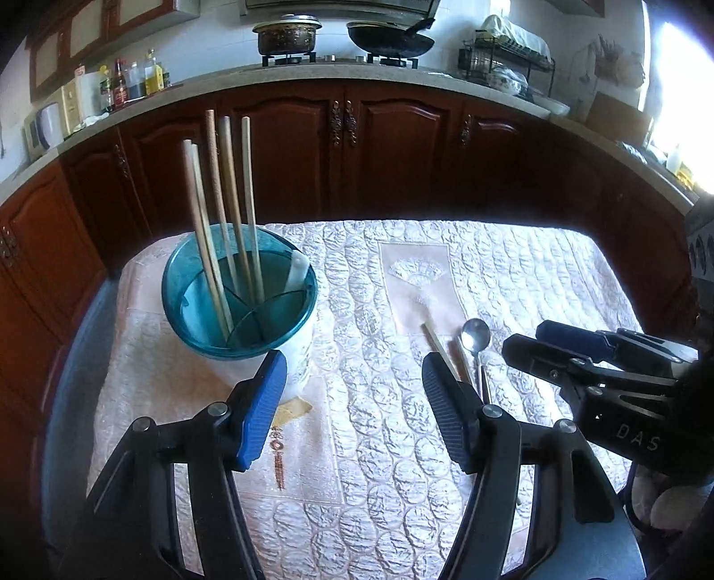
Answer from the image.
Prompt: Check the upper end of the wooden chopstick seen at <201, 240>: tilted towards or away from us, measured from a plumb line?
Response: Away

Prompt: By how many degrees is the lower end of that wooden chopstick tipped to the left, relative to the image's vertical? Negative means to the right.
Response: -12

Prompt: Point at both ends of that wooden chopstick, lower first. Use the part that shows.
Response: <229, 339> and <187, 139>

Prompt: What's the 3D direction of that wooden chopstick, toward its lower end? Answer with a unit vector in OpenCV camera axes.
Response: x=0.15, y=0.94, z=0.29

